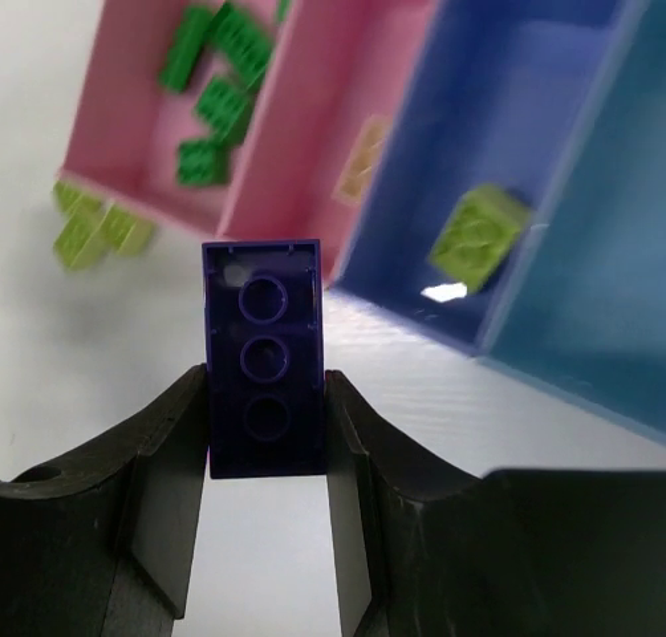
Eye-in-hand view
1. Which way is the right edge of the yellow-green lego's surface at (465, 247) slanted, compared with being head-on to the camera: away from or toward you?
Toward.
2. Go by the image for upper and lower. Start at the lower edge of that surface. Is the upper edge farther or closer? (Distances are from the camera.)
Closer.
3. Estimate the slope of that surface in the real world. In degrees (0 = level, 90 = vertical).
31 degrees.
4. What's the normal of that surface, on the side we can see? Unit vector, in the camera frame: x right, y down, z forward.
[-0.64, 0.43, -0.63]
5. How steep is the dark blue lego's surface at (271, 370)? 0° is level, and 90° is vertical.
30 degrees.
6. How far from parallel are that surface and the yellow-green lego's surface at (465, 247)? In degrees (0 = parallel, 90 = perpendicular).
55 degrees.
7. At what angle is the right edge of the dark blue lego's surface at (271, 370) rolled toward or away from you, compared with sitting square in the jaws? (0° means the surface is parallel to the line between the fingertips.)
0 degrees.
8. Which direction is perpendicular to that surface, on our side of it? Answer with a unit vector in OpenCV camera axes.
[0.08, 0.01, -1.00]
